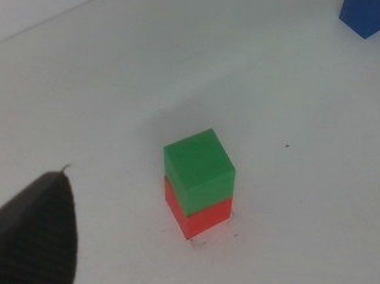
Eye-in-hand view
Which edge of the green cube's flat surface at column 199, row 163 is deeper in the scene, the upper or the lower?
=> The upper edge.
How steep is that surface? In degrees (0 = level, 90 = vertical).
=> 2 degrees.
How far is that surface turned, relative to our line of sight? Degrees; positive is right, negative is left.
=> 0
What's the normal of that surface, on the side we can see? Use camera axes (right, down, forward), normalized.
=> [-0.02, -0.50, -0.86]
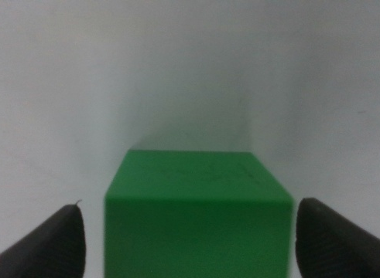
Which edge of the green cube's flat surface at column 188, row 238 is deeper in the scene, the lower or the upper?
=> The lower edge.
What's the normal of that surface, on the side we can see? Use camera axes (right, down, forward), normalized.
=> [0.08, 0.15, -0.98]
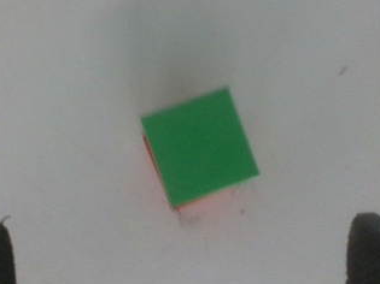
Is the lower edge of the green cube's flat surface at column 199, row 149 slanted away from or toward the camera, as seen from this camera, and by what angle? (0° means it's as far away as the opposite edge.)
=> 3 degrees toward the camera.
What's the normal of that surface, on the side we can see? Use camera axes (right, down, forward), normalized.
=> [0.04, -0.07, -1.00]
